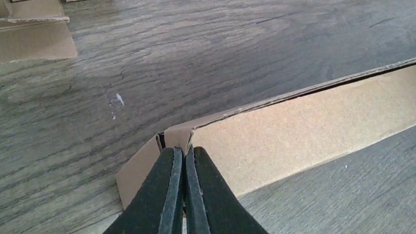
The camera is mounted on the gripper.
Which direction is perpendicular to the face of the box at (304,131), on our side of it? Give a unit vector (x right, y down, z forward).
x=0.38, y=-0.29, z=-0.88
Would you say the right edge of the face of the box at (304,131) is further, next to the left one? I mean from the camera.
Yes.
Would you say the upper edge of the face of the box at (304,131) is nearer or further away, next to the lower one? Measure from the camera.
Further away.
